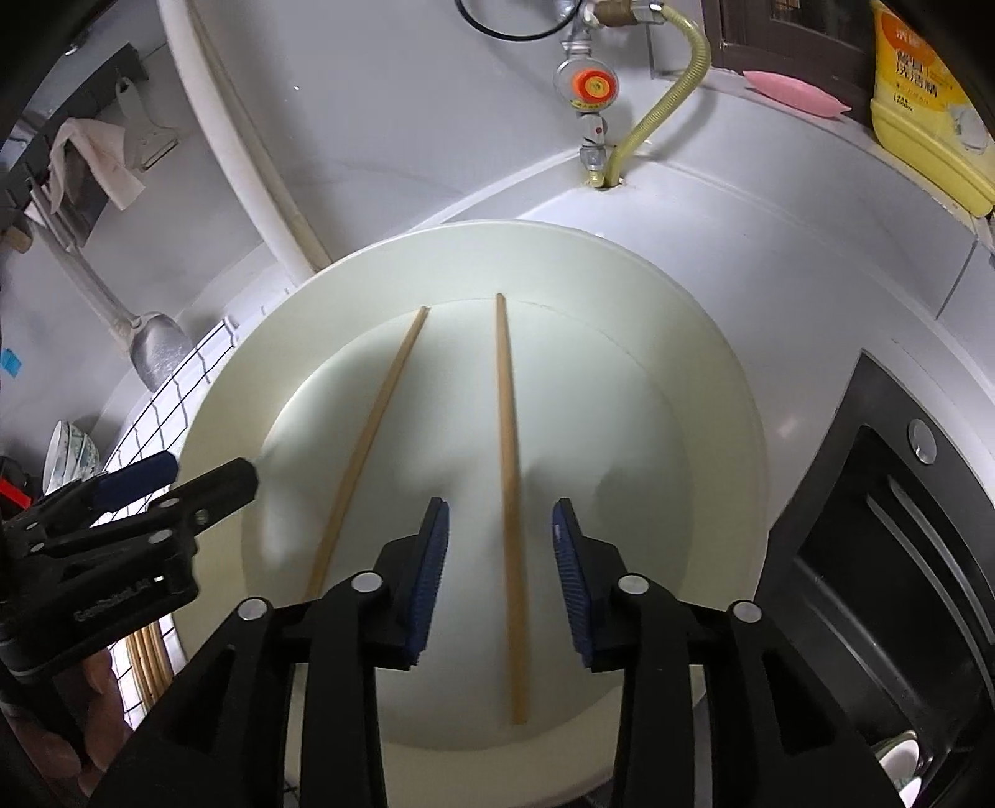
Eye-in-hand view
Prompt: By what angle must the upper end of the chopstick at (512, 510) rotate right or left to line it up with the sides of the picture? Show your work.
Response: Ends: upper (500, 294); lower (522, 724)
Result: turn it 3° right

